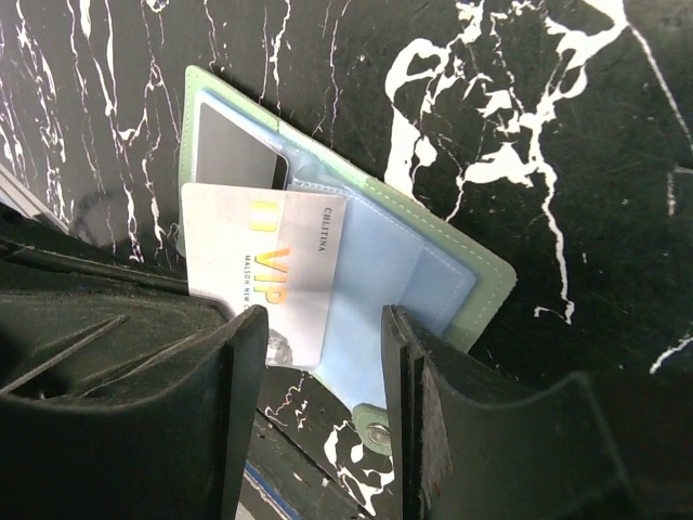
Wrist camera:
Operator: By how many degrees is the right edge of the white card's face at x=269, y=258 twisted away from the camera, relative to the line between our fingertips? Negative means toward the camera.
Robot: 6
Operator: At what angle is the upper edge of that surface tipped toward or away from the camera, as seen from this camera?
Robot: 34 degrees toward
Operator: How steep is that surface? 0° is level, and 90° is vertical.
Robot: 48 degrees
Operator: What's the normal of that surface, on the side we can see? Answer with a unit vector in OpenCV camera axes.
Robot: (0.12, 0.57, -0.82)
